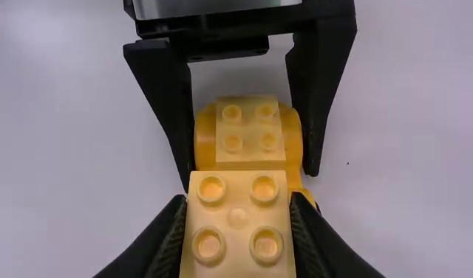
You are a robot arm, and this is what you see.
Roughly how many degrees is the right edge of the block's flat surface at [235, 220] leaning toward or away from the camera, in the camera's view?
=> 2 deg toward the camera
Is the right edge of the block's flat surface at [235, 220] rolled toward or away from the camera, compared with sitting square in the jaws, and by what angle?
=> 1 deg toward the camera
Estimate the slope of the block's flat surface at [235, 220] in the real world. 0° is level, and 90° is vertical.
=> 5 deg
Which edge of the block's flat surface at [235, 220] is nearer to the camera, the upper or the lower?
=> the lower edge
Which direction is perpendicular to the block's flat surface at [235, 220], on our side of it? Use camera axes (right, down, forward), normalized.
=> (-0.03, -0.44, -0.90)
